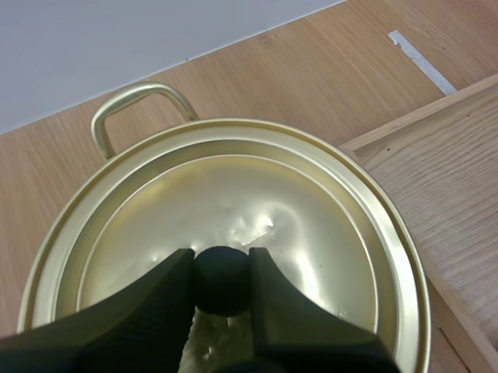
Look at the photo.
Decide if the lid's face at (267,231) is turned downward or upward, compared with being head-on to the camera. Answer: upward
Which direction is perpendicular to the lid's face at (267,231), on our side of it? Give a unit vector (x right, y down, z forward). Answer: x=-0.04, y=-0.35, z=-0.94
